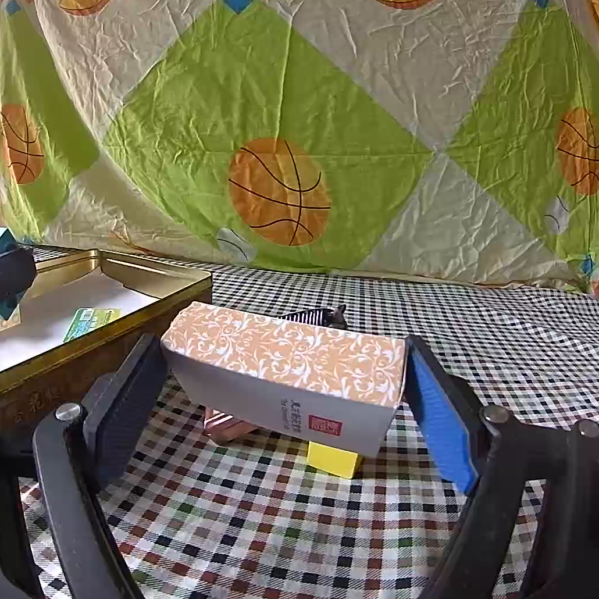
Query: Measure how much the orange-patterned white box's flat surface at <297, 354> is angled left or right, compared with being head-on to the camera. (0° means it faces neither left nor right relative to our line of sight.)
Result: left by 2 degrees
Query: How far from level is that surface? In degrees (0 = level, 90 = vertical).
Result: 26 degrees
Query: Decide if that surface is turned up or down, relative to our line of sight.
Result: up
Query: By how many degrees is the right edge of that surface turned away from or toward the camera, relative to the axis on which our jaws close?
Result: toward by 4 degrees
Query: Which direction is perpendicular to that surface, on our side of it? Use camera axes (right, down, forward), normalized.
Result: (-0.03, -0.69, -0.72)
